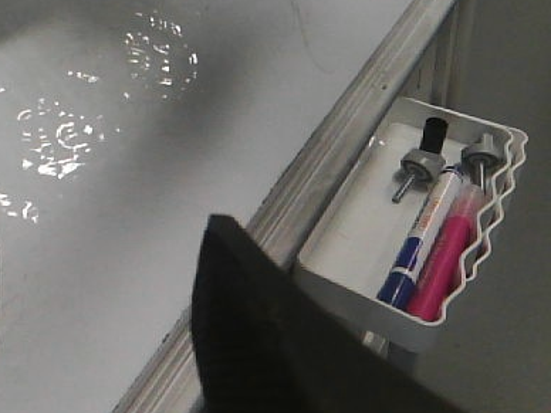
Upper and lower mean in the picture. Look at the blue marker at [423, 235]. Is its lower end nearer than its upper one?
yes
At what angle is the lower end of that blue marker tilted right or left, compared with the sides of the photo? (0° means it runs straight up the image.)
26° left
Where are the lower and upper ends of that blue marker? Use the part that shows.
[389, 305] and [456, 166]
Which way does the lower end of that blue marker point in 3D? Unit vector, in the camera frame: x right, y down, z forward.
(-0.43, 0.59, -0.68)
